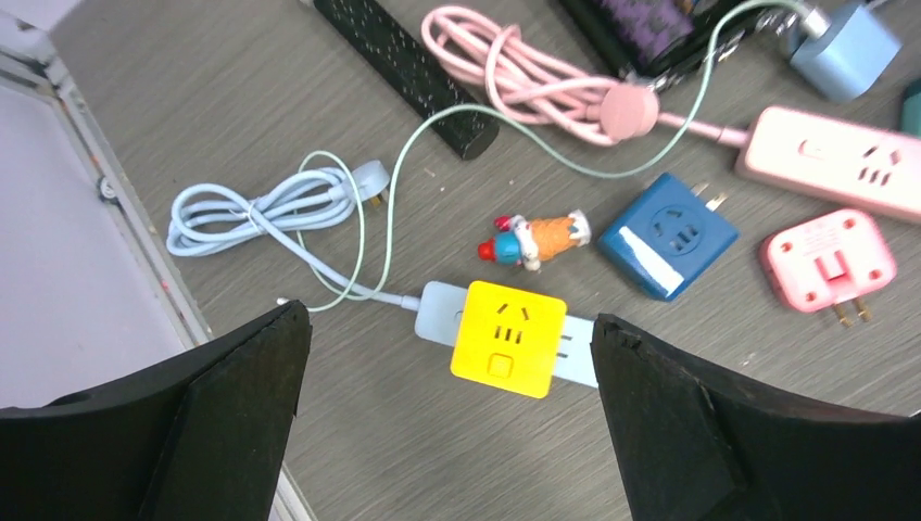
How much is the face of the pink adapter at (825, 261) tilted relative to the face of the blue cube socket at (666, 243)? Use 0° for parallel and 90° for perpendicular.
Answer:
1 deg
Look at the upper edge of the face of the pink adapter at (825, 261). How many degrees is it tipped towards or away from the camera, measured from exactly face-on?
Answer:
away by 3 deg
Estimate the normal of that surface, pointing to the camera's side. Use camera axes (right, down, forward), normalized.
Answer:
x=-0.21, y=-0.05, z=-0.98
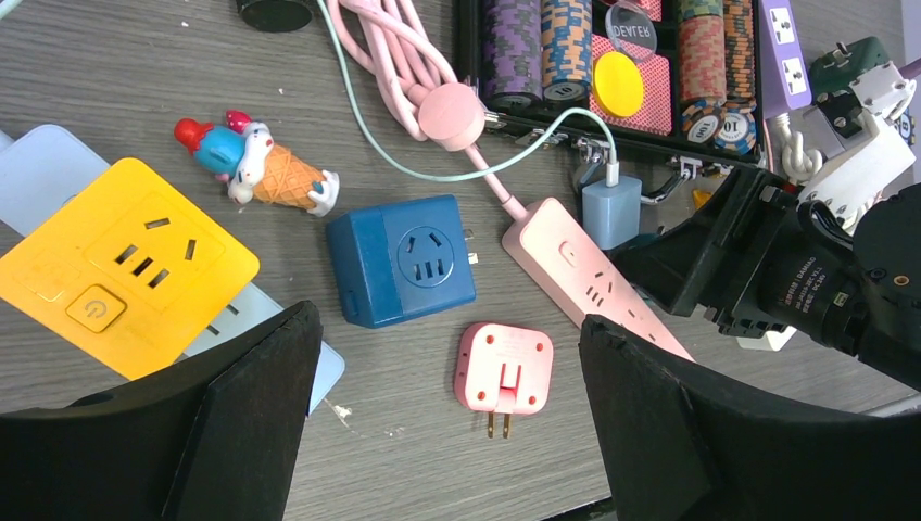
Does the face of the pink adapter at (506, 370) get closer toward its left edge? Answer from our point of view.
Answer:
yes
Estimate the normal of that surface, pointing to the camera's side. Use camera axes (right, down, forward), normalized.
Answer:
x=0.46, y=-0.05, z=-0.89
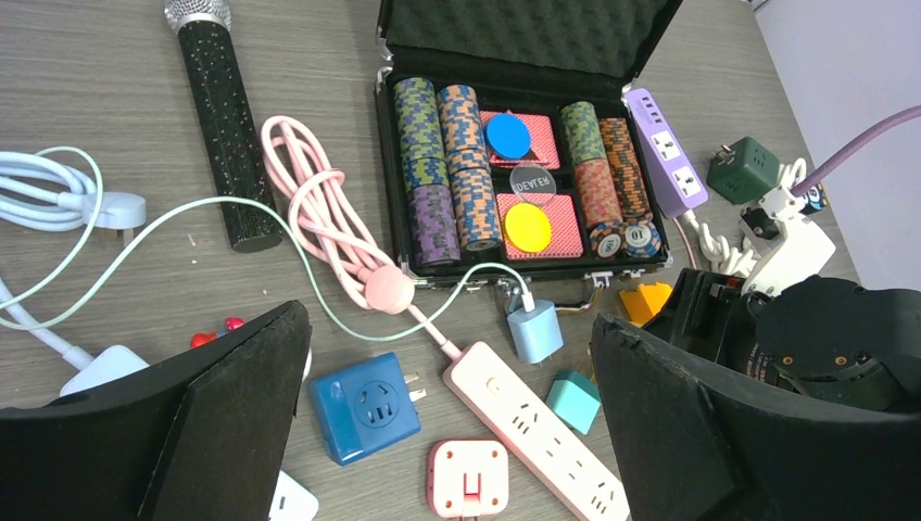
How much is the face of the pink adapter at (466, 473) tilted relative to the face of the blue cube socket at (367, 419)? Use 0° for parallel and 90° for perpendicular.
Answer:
0 deg
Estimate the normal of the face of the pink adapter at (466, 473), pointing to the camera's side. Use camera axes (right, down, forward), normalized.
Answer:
x=0.39, y=-0.29, z=-0.88
